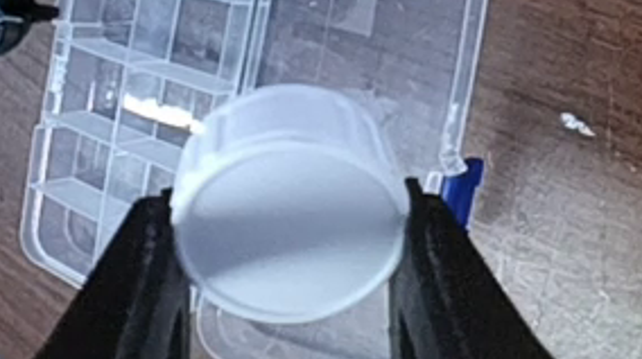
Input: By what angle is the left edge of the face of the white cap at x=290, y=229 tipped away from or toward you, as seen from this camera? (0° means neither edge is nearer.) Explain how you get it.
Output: Normal (right, down, forward): (0.06, 0.52, -0.85)
Result: toward by 2°
